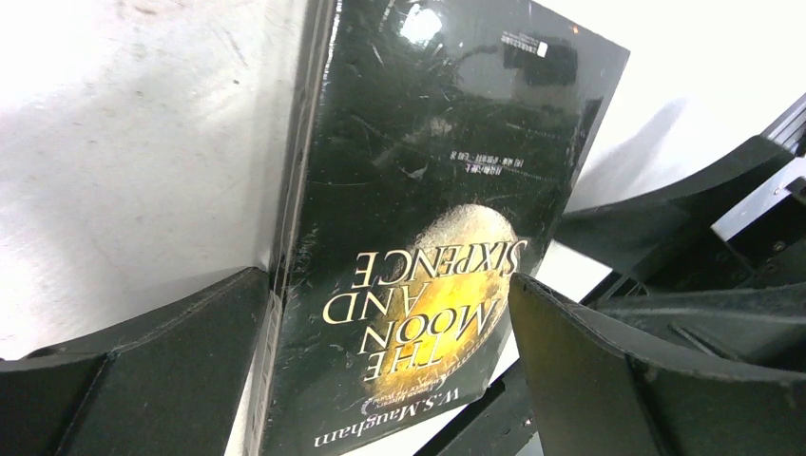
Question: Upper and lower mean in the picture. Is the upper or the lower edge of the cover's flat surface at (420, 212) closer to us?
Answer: Upper

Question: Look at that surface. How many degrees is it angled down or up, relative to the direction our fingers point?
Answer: 21° up

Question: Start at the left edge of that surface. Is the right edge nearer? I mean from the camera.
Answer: No

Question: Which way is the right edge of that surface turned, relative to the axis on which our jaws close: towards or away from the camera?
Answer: Away

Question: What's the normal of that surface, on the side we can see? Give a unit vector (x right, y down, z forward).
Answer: [0.54, 0.41, -0.74]

